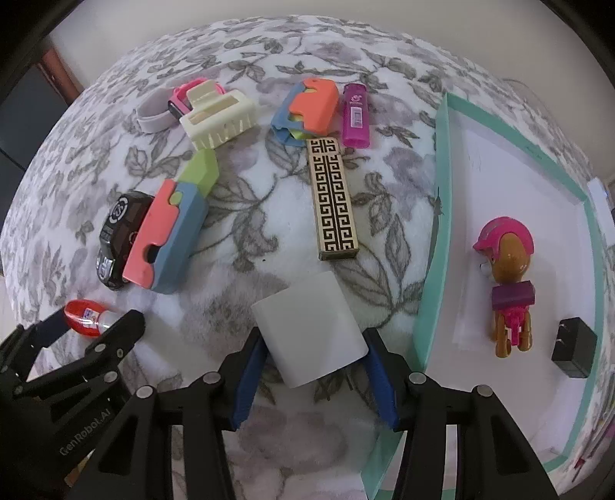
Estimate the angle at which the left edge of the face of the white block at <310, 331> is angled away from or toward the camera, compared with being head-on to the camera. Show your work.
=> Normal (right, down, forward): [-0.08, -0.28, -0.96]
Result: away by 4 degrees
